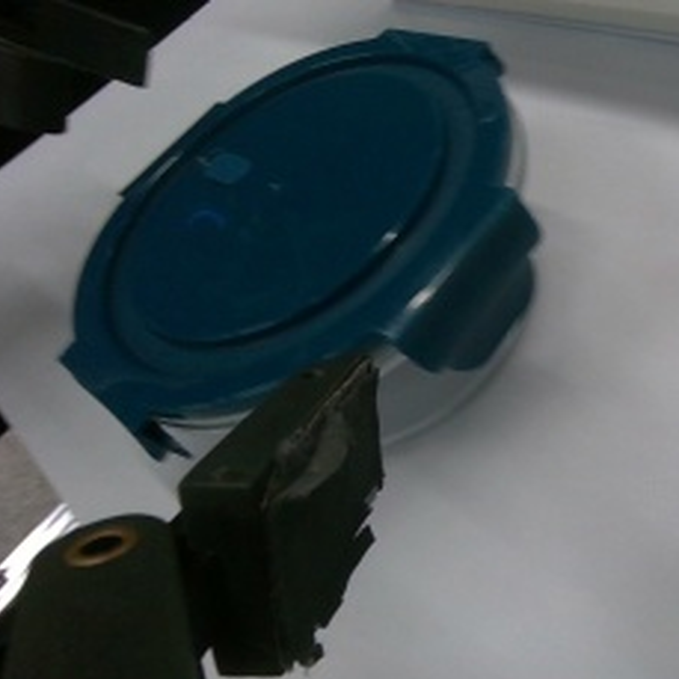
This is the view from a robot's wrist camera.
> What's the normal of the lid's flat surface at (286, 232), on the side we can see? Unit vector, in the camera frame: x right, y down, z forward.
x=-0.54, y=-0.50, z=-0.68
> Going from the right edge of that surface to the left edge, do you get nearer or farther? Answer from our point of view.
farther
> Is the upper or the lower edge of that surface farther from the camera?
upper
